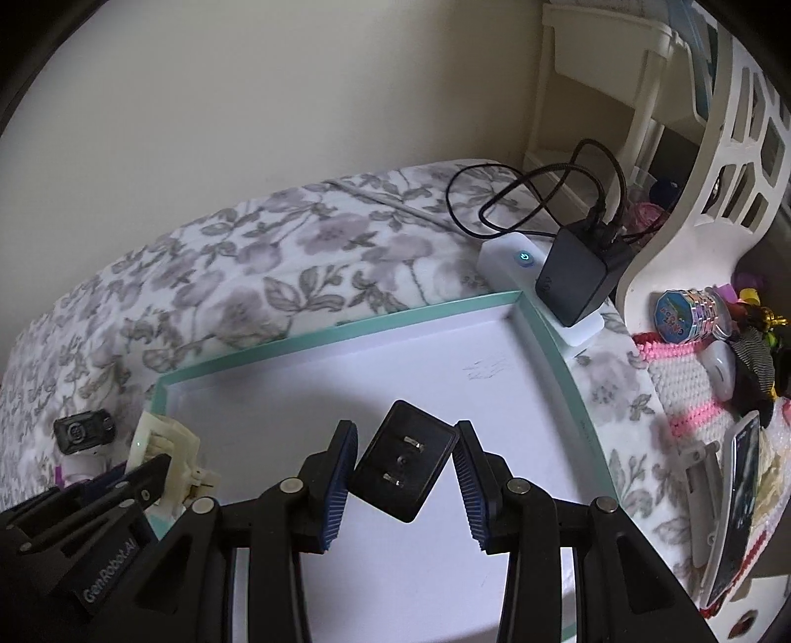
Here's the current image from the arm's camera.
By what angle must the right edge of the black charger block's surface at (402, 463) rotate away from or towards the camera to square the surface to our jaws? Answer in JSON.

{"turn": "away", "degrees": 7}

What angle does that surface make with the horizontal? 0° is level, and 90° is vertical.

11°.

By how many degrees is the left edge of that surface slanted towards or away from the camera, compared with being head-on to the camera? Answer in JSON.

{"direction": "away", "degrees": 6}

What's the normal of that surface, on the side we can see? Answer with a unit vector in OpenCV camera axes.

(-0.13, -0.42, -0.90)

